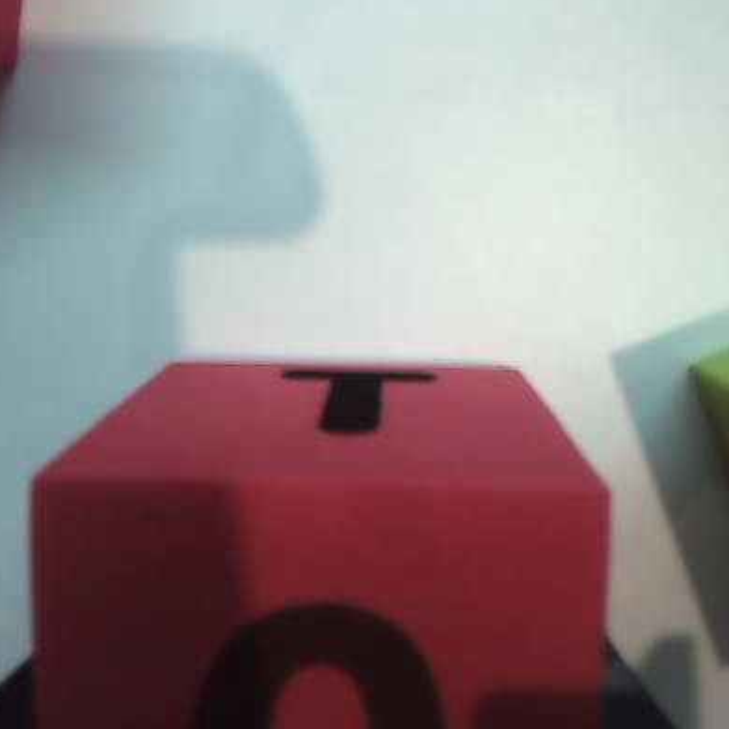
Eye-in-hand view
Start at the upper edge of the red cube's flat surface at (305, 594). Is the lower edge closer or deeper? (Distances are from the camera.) deeper
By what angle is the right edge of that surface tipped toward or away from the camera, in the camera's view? toward the camera by 5°
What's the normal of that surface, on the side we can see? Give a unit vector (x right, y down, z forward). (-0.02, 0.18, -0.98)
